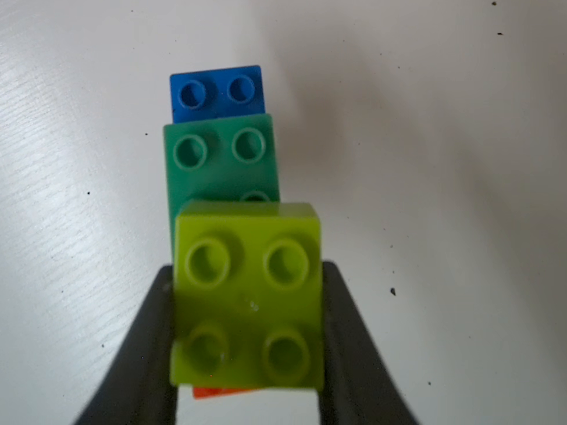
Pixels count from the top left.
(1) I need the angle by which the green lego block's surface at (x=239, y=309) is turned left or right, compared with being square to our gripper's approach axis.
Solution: 2 degrees left
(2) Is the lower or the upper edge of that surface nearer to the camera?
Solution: the upper edge
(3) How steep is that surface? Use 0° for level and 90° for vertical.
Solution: 5 degrees
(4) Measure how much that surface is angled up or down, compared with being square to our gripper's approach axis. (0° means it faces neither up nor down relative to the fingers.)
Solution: 33 degrees up
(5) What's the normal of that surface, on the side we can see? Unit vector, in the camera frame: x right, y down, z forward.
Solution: x=0.08, y=0.21, z=-0.97
